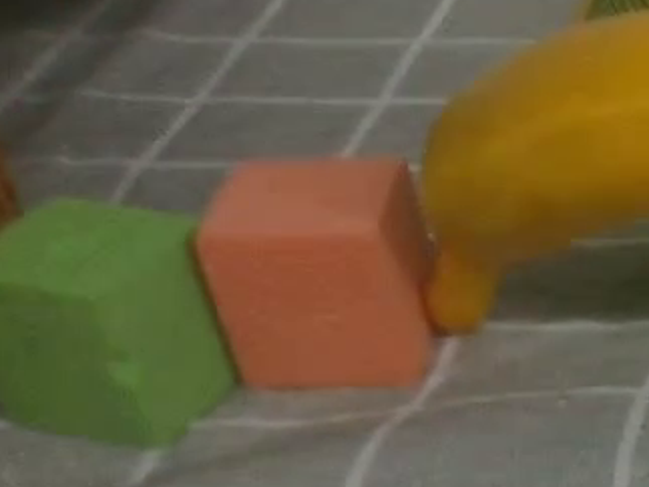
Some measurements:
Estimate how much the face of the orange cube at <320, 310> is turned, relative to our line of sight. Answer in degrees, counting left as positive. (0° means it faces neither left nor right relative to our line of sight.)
14
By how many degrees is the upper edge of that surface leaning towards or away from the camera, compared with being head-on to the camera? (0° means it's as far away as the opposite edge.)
towards by 30 deg
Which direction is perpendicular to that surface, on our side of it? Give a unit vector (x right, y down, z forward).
[-0.21, 0.45, -0.87]
